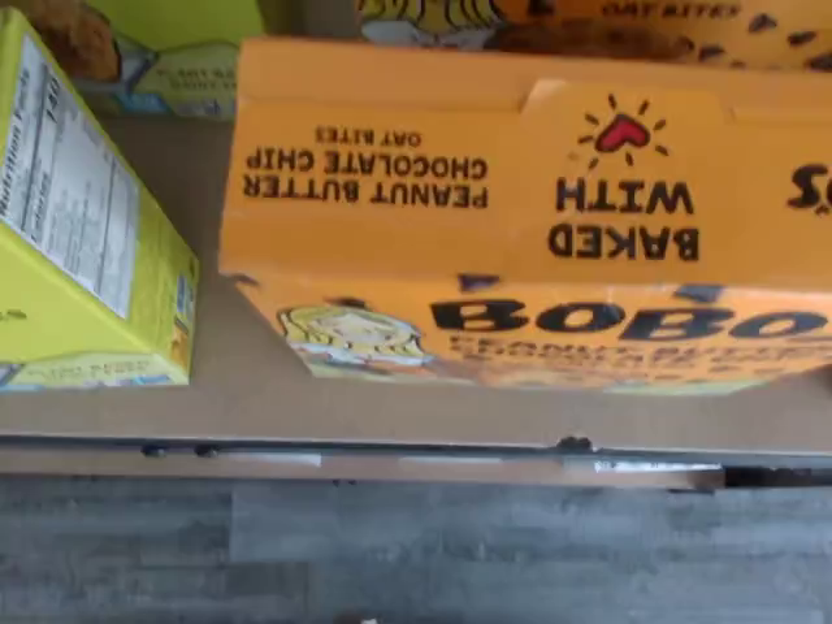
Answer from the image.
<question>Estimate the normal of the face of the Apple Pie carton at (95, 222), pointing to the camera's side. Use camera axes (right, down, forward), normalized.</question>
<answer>(1.00, 0.02, 0.01)</answer>
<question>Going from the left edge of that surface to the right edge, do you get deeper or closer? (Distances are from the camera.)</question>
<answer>deeper</answer>
